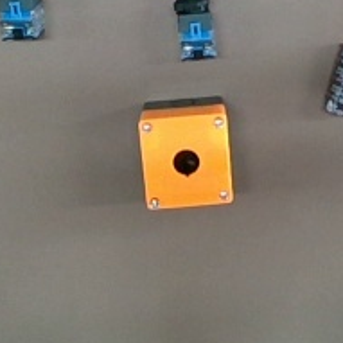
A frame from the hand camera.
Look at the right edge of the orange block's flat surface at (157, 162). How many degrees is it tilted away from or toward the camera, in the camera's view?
4 degrees toward.

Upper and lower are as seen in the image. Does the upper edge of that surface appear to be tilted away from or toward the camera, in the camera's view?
Toward.

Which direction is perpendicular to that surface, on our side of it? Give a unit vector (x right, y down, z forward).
(-0.05, 0.33, -0.94)

